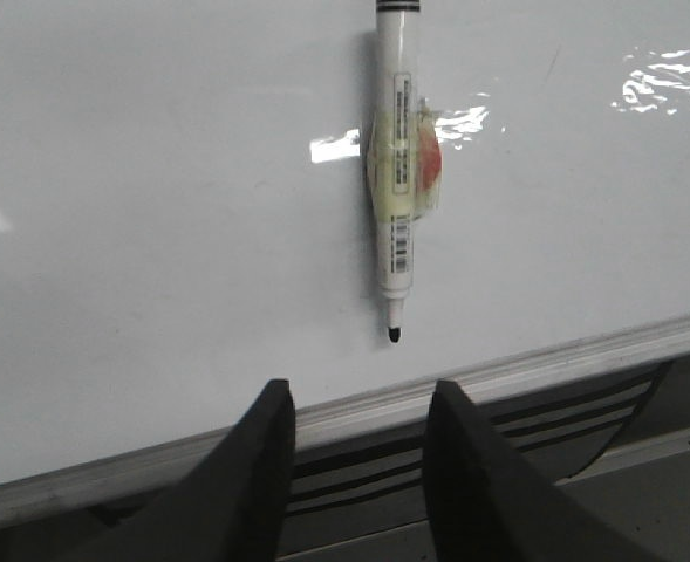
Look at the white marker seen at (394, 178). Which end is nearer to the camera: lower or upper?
the upper end
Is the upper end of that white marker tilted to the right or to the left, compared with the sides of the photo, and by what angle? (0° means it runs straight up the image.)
0 deg
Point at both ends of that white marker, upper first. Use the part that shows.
(396, 0) and (393, 341)
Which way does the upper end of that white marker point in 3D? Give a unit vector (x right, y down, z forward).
x=-0.02, y=-0.92, z=-0.39
